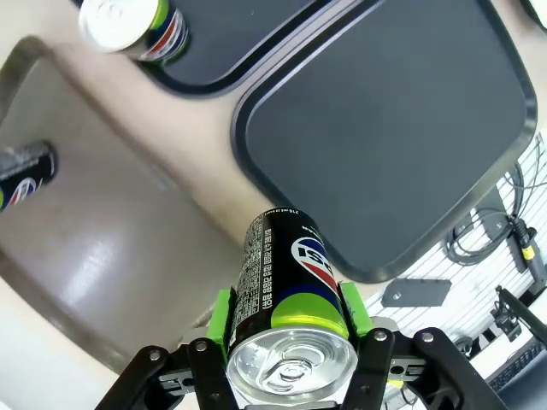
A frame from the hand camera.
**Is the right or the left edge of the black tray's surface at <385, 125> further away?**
the right edge

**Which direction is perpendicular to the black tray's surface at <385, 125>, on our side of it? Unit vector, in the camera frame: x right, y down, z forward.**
(0.08, 0.35, -0.93)

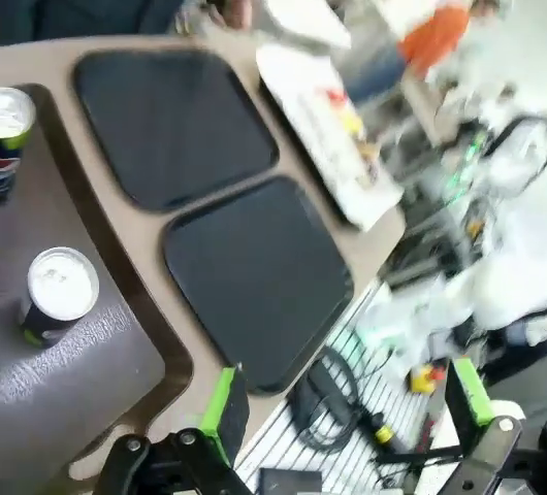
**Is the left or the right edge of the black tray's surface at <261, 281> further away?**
the right edge

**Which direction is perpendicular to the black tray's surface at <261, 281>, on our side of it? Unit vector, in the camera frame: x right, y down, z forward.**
(0.68, -0.35, -0.65)

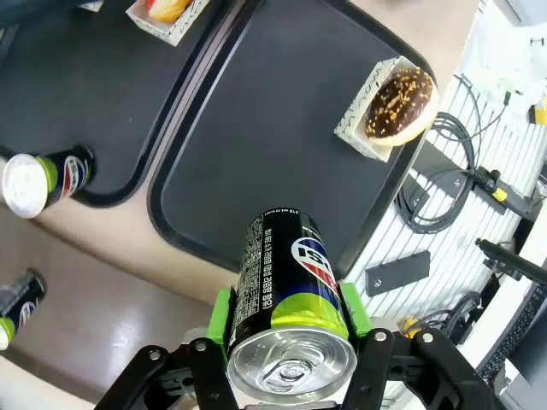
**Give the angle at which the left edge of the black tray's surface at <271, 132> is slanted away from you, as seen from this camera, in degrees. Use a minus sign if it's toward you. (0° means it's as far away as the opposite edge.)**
-10

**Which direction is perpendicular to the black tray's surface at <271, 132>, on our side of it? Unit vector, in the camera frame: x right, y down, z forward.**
(0.18, 0.27, -0.95)

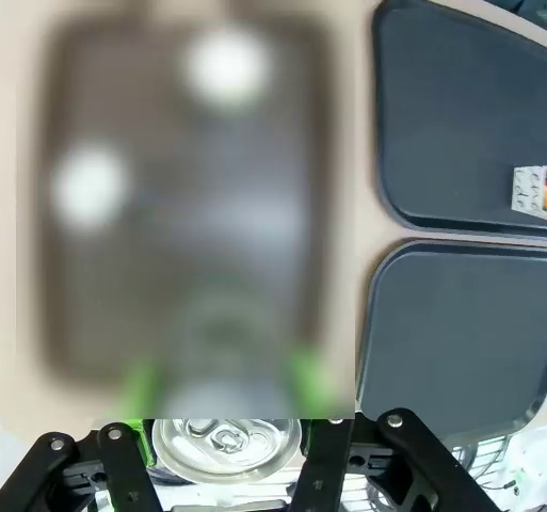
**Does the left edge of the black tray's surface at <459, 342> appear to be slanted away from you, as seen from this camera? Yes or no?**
no

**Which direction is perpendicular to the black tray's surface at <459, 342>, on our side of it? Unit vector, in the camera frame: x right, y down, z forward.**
(0.14, 0.14, -0.98)

